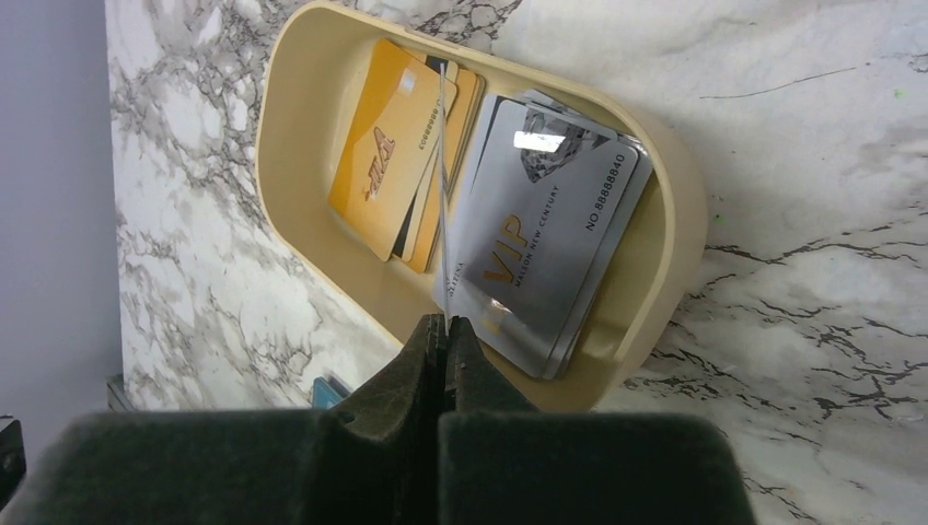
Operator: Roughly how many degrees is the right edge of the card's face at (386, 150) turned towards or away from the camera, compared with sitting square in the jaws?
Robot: towards the camera by 39 degrees
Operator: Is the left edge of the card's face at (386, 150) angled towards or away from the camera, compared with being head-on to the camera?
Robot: away from the camera
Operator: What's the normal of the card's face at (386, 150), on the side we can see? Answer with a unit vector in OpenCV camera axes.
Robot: x=-0.64, y=0.11, z=-0.76
